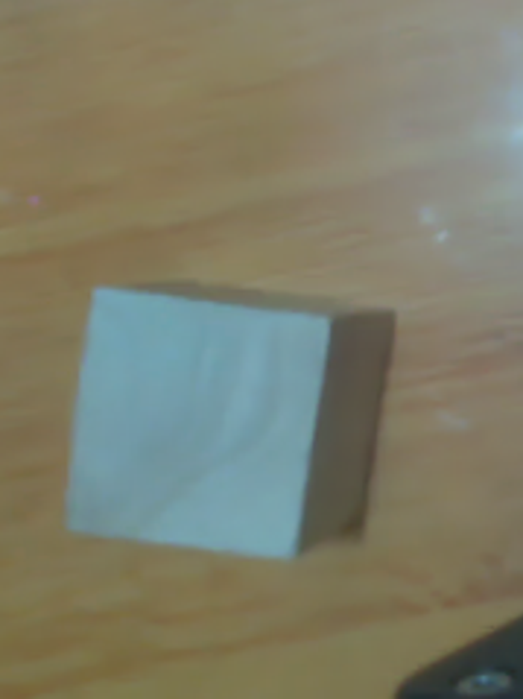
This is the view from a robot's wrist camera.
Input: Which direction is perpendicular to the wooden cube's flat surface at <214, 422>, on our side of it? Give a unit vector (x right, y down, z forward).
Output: x=-0.32, y=0.06, z=-0.94
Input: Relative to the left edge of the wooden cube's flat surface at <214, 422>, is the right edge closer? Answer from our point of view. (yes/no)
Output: yes
